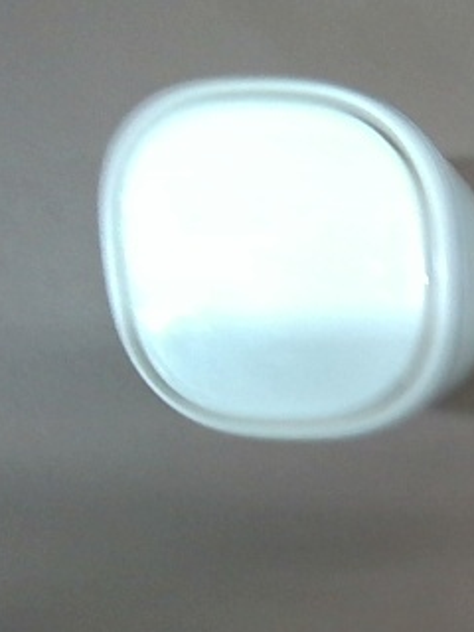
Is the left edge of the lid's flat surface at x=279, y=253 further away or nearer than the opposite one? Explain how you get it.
Normal (right, down, forward): (-0.43, 0.10, -0.90)
Result: Further away.

